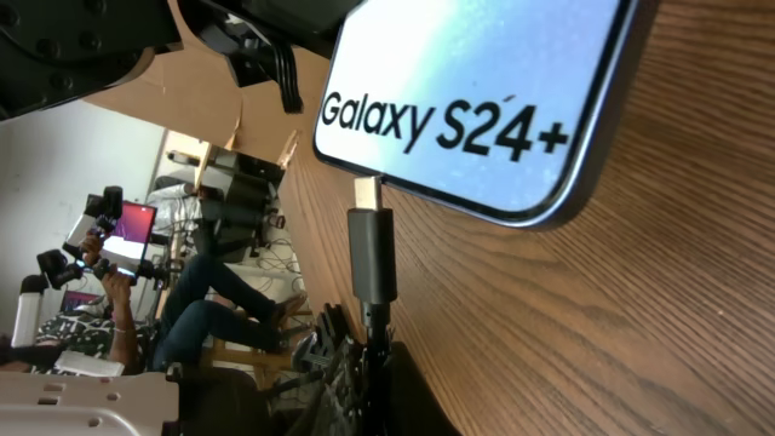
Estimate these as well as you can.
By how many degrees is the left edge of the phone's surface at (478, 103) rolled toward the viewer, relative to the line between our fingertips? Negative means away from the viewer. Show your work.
Normal (right, down, forward): [-0.74, -0.14, -0.66]
Line between the fingertips: [1.00, 0.01, 0.00]
Result: -48
